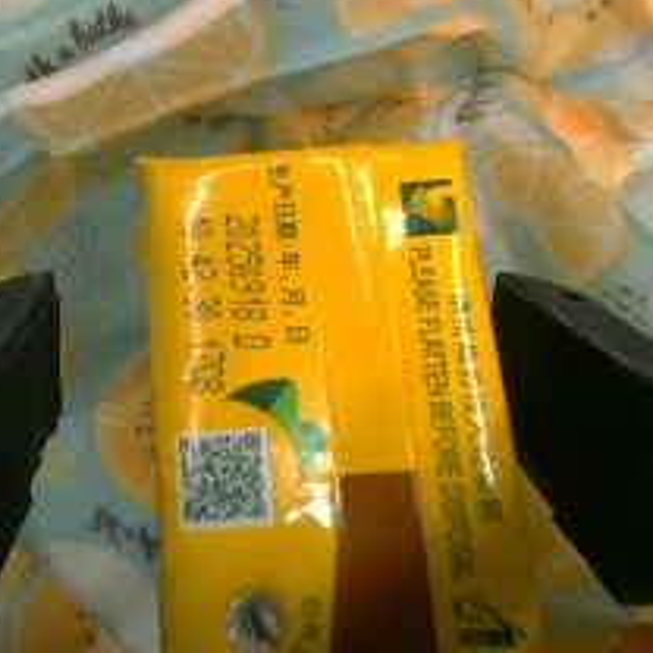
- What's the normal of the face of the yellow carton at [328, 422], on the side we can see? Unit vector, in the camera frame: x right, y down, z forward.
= [0.18, -0.15, -0.97]
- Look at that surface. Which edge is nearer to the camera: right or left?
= Left.
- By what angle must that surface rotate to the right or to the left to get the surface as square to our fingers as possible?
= Turn it left by 2°.
